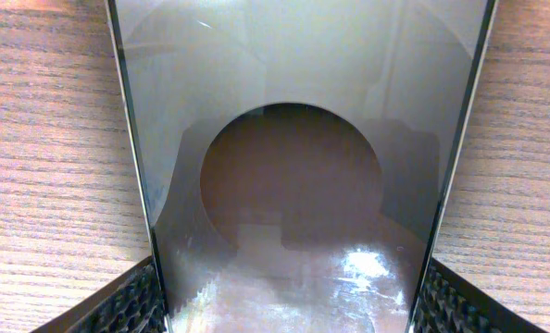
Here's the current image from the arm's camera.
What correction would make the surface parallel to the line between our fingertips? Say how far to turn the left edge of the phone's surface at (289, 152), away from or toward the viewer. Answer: 0°
